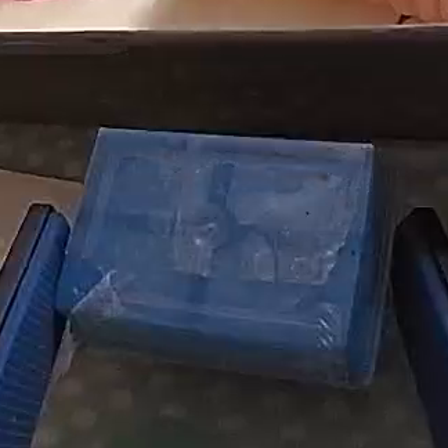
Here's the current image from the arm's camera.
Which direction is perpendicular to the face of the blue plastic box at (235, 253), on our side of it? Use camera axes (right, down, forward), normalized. (-0.22, -0.33, -0.92)
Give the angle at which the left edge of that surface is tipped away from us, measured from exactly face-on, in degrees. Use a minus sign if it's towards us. 12
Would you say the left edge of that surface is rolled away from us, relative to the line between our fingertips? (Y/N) Y
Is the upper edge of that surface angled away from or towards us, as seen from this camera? Away from us
